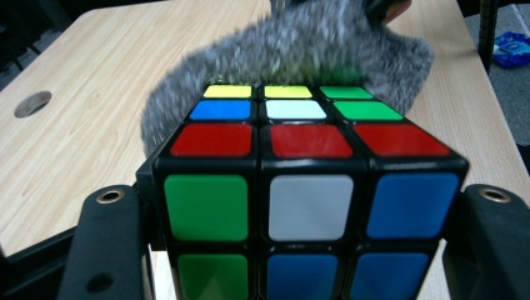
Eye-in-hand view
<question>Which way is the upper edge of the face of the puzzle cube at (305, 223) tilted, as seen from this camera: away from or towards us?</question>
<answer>towards us</answer>
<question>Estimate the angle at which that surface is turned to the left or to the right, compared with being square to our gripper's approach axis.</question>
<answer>to the left by 1°</answer>
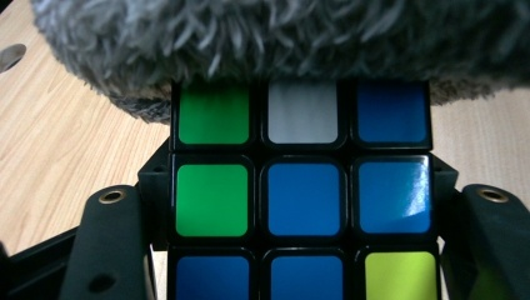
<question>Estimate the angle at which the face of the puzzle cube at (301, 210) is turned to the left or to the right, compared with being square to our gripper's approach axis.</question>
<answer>to the left by 2°</answer>
